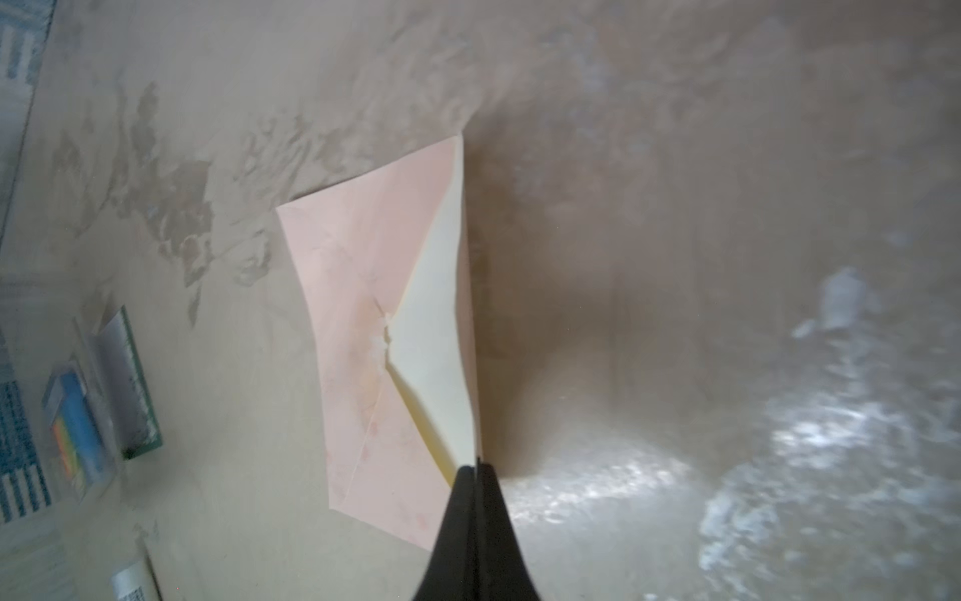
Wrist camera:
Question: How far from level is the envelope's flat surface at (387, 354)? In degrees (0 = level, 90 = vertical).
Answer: 3 degrees.

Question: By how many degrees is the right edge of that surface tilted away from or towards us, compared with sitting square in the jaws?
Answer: 30 degrees towards.

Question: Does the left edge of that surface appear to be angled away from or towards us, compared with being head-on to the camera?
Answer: Away.

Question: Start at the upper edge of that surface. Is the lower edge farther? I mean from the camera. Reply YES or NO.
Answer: YES

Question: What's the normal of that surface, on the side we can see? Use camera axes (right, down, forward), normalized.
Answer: x=-0.48, y=0.11, z=-0.87

